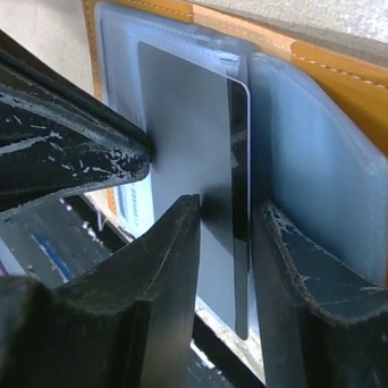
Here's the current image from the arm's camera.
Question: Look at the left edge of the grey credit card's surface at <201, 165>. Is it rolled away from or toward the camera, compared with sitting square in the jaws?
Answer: away

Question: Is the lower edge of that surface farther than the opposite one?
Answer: yes

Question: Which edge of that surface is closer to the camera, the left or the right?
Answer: right

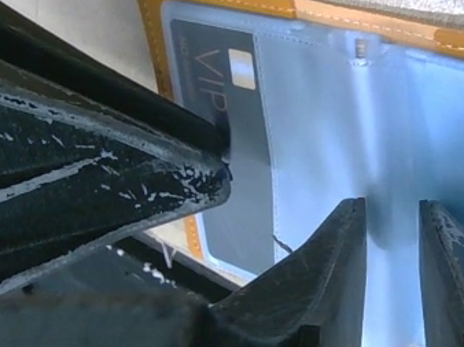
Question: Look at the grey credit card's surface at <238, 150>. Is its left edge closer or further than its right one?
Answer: further

